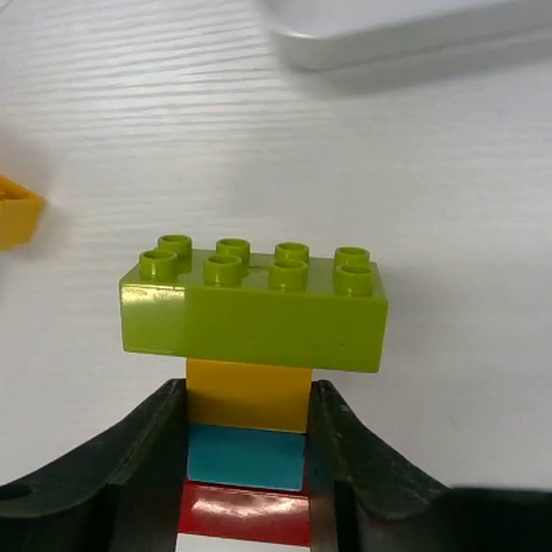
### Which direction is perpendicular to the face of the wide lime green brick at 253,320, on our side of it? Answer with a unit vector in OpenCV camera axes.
(-0.07, 0.27, -0.96)

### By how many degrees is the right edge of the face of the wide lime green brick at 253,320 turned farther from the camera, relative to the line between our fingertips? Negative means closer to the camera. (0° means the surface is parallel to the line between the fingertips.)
-5

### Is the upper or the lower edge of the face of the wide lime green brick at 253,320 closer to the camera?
the upper edge

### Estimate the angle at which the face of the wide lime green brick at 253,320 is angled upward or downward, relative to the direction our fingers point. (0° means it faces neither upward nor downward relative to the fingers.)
upward by 29°

